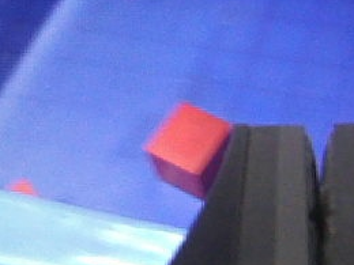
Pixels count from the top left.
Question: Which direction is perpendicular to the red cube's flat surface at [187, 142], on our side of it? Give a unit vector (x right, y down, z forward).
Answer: (-0.18, -0.57, -0.80)

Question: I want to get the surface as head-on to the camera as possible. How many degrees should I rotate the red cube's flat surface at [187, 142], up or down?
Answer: turn it down by 35 degrees

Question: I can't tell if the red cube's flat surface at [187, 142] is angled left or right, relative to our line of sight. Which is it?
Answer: left

